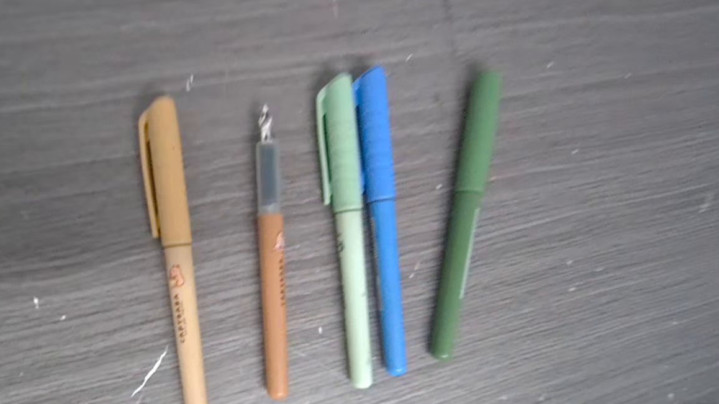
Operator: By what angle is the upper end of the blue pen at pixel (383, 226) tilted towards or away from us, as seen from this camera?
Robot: 0 degrees
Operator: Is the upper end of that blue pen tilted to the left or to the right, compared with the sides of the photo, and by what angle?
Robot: Left by 5 degrees
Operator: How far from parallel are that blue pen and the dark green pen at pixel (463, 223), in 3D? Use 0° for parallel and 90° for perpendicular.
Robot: 18 degrees
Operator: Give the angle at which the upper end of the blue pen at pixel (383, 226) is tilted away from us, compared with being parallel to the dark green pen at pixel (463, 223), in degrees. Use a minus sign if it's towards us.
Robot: -9
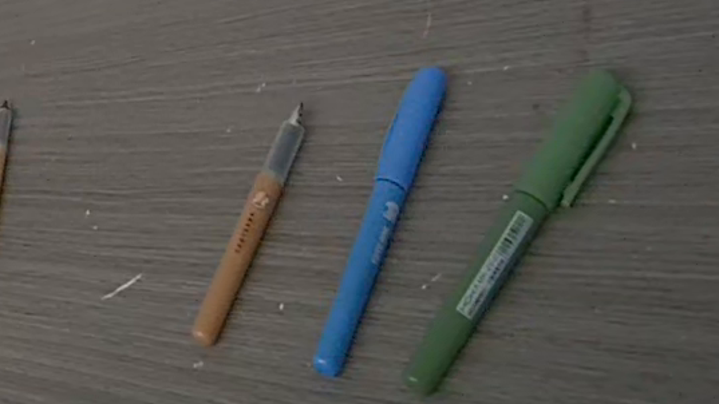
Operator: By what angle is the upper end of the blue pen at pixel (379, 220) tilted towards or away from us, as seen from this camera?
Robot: Away by 26 degrees
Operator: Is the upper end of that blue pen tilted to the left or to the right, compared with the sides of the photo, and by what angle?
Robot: Right by 19 degrees
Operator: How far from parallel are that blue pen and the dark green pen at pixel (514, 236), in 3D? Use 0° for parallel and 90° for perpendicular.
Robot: 15 degrees
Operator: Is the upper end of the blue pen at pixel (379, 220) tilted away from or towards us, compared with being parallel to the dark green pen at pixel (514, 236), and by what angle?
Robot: Away by 8 degrees
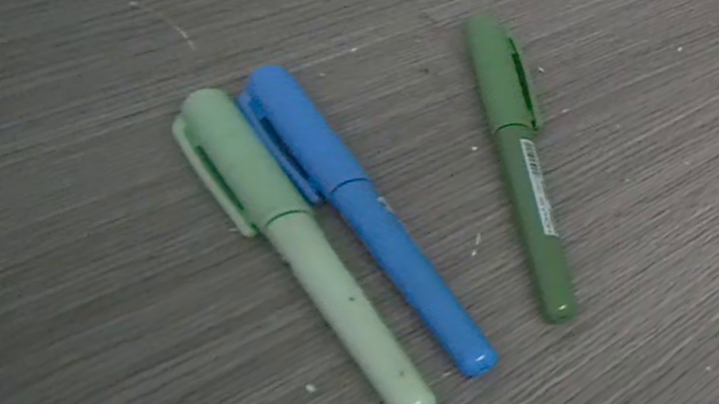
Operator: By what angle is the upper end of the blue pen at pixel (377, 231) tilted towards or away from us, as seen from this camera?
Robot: Away by 37 degrees
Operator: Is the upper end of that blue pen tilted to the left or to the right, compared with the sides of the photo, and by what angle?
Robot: Left by 39 degrees
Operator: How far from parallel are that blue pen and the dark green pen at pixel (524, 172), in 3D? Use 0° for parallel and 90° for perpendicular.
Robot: 20 degrees
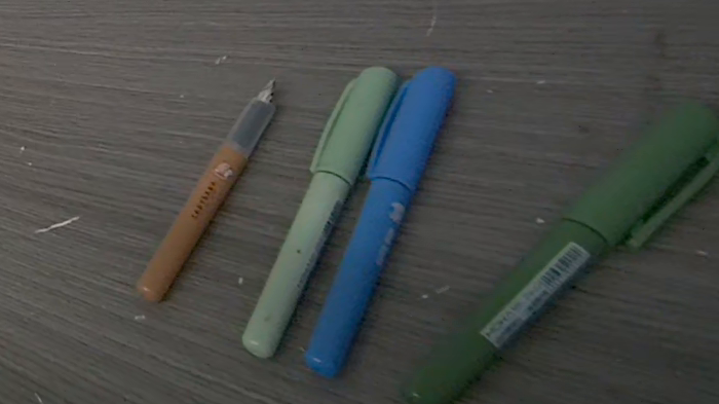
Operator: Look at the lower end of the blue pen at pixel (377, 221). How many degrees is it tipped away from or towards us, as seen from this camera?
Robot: Towards by 30 degrees
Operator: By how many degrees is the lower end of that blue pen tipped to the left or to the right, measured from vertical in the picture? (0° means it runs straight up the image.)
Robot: Left by 20 degrees
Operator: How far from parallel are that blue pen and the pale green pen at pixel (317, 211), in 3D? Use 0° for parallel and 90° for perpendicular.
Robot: 1 degree
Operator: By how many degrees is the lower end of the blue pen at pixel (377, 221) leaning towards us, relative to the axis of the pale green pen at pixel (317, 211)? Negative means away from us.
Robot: 0
